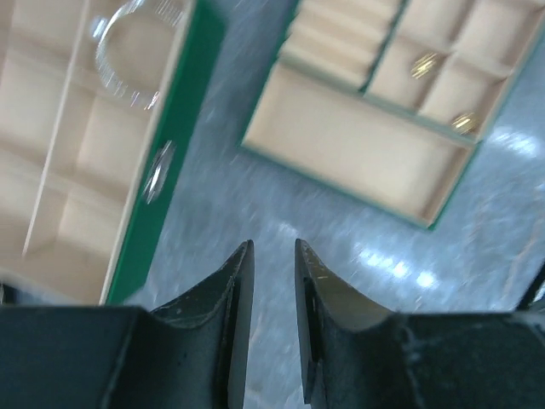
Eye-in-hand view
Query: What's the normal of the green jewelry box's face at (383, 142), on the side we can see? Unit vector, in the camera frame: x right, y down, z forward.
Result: [-0.12, 0.18, -0.98]
